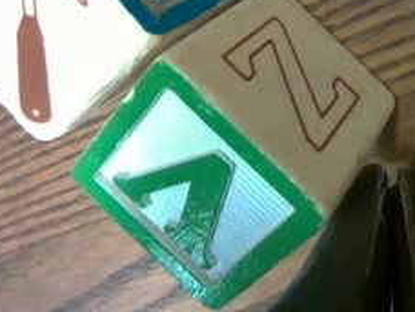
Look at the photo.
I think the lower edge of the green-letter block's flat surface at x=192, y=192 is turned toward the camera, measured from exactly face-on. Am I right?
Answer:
No.
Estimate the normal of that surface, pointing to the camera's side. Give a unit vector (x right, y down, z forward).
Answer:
(-0.50, 0.52, -0.69)
